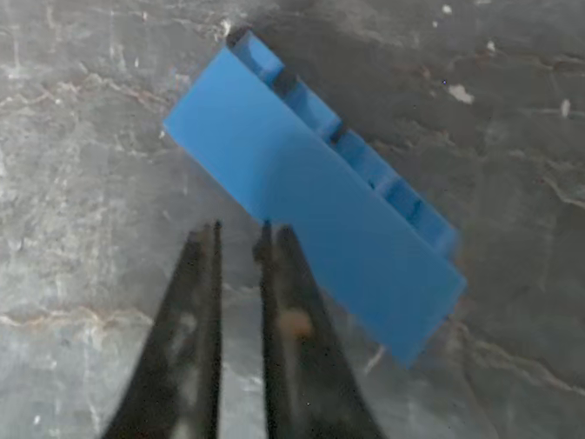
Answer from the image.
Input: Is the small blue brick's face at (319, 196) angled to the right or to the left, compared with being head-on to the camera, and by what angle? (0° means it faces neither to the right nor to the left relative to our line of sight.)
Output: to the left by 1 degree
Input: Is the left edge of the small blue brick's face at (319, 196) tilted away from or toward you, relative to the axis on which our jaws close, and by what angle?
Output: away from me by 7 degrees
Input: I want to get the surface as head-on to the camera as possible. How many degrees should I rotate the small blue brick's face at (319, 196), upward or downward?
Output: turn it upward by 19 degrees
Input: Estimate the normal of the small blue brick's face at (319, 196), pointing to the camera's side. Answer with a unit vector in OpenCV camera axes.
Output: (-0.06, 0.36, -0.93)
